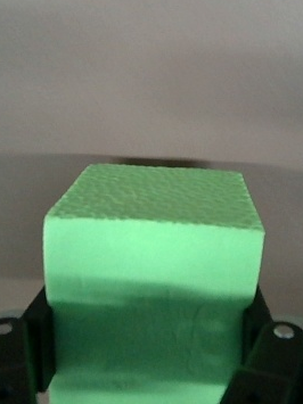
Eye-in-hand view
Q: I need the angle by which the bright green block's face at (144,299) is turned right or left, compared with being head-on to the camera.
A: 4° left
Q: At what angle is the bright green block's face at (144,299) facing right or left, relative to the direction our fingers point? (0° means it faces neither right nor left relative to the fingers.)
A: 1° right
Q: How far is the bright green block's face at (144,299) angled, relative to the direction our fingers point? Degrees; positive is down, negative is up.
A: 4
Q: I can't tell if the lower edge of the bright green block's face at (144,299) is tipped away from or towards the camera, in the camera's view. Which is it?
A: Away from the camera
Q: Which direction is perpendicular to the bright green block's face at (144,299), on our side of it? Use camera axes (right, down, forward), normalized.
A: (-0.05, 0.31, -0.95)
